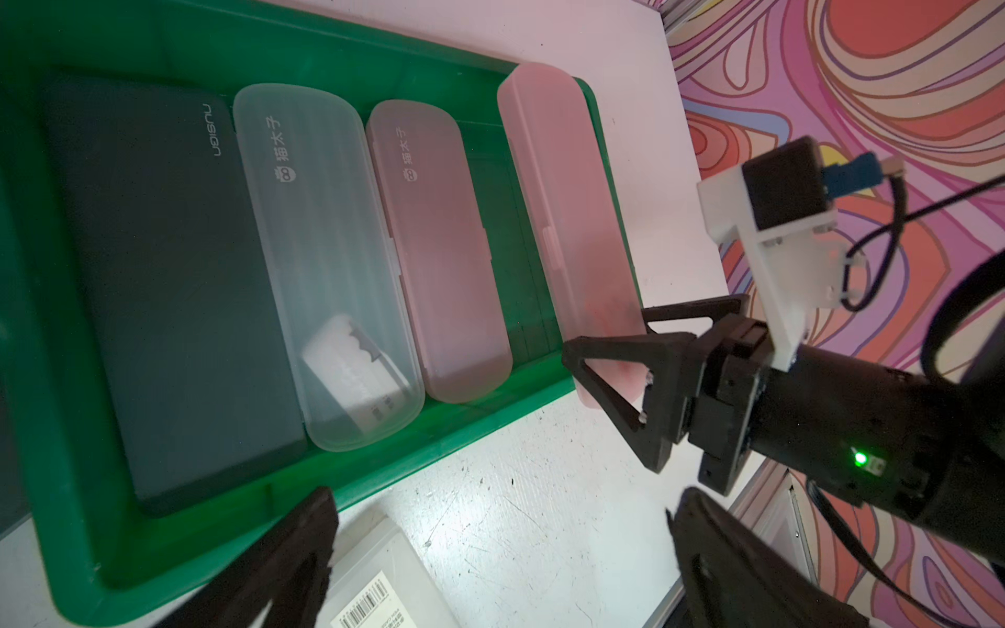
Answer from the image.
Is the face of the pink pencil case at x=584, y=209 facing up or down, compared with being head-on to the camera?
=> Up
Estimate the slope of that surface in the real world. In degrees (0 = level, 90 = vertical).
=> 5 degrees
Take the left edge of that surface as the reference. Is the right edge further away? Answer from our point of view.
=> Yes
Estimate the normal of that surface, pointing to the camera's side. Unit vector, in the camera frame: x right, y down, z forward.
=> x=0.53, y=-0.11, z=-0.84
